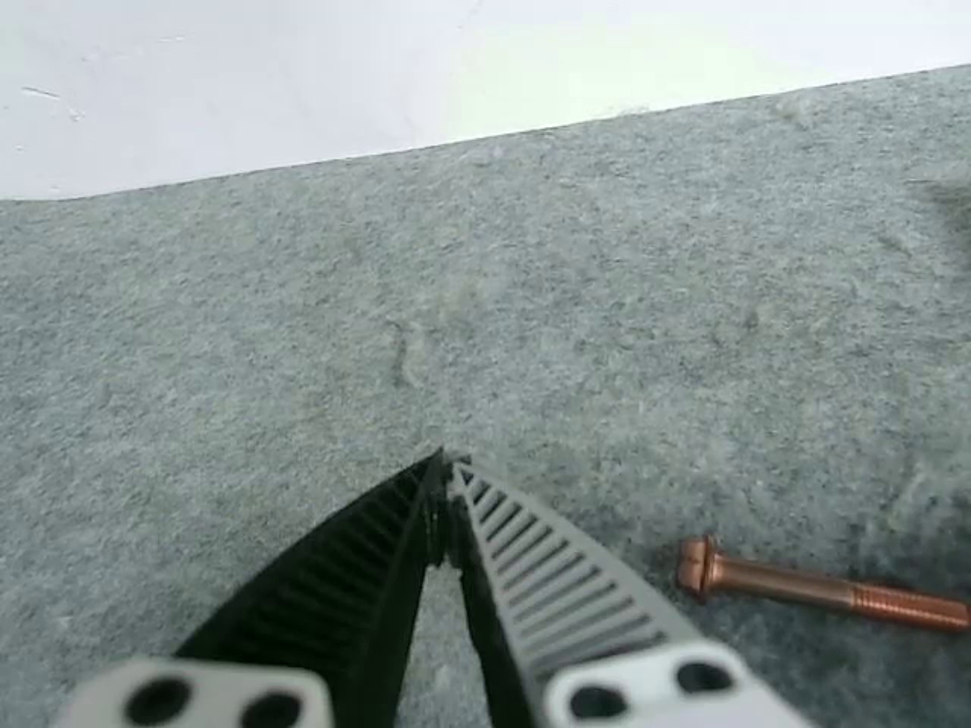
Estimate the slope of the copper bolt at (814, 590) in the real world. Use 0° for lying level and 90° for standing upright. 2°
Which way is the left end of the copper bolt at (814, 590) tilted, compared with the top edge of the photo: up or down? up
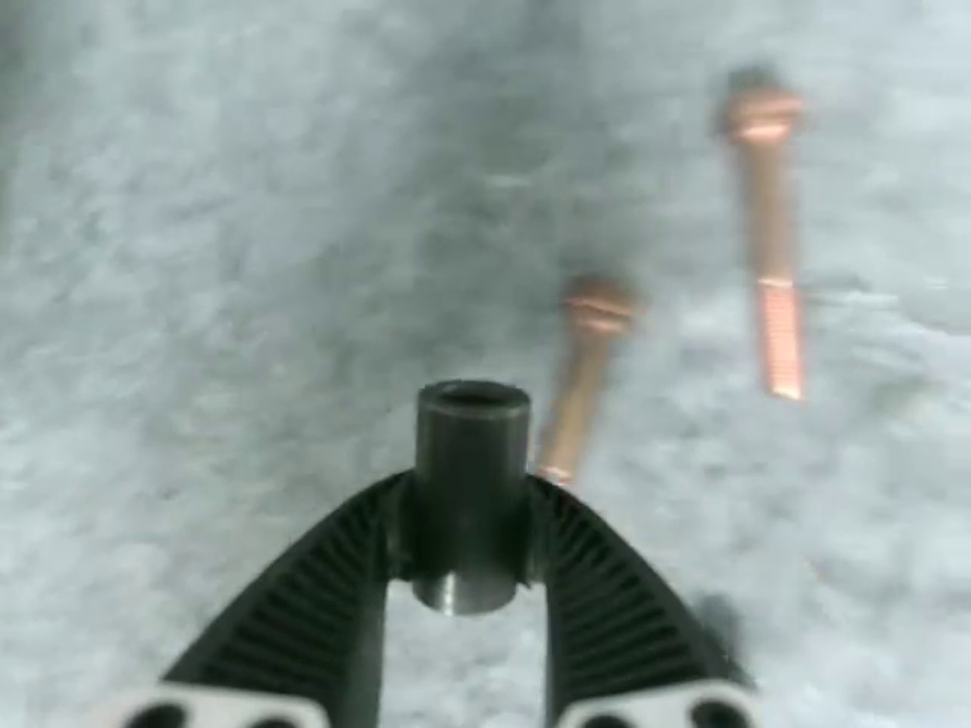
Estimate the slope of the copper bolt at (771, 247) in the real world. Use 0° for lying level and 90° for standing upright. 0°
